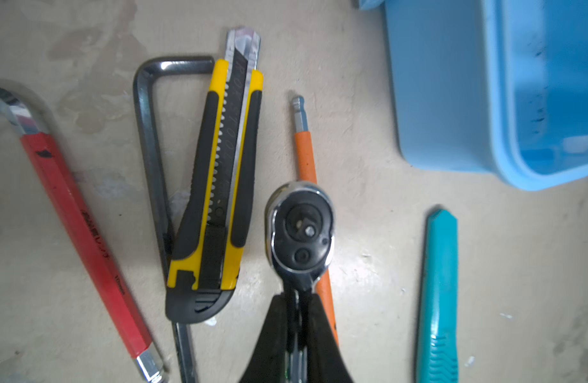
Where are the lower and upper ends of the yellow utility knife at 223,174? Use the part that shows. 197,323 and 248,28
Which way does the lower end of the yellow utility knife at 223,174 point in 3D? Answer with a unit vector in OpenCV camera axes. (-0.18, 0.98, 0.02)
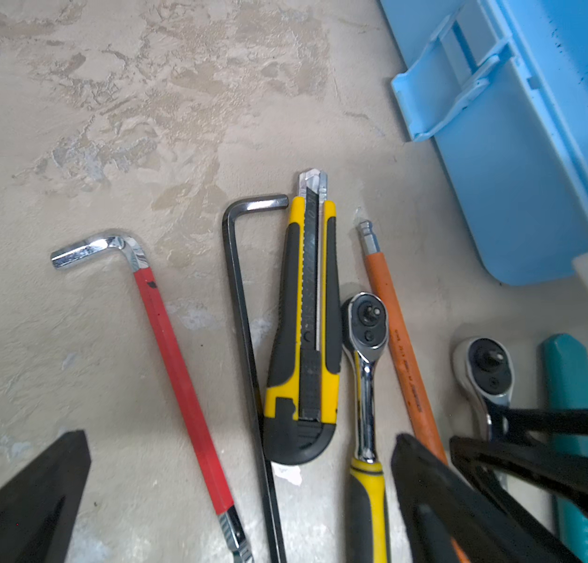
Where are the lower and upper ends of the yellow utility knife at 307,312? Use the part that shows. 295,466 and 317,169
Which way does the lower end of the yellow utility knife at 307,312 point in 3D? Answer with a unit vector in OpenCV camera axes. (-0.09, 0.95, -0.30)
